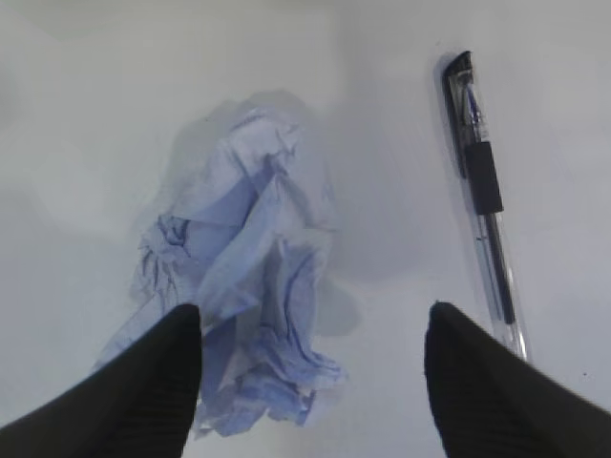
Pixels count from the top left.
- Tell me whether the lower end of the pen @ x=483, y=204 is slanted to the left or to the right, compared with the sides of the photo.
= right
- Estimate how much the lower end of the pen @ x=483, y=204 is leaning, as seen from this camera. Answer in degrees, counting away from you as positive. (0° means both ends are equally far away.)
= 5
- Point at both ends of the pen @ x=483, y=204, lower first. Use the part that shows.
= x=513, y=360 and x=456, y=54
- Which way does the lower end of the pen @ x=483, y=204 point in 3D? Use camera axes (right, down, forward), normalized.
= (0.19, 0.98, 0.06)
